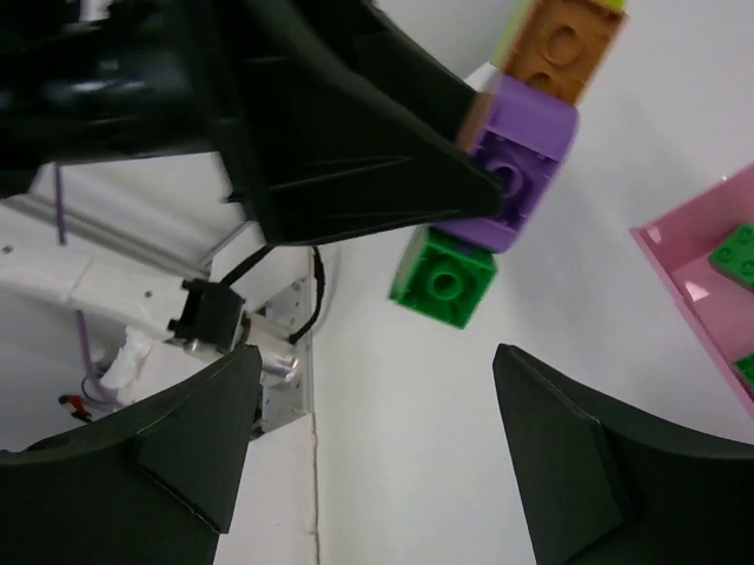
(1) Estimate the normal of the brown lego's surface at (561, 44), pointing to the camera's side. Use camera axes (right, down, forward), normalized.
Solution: (-0.05, 0.51, -0.86)
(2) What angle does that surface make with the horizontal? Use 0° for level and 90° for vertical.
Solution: 67 deg
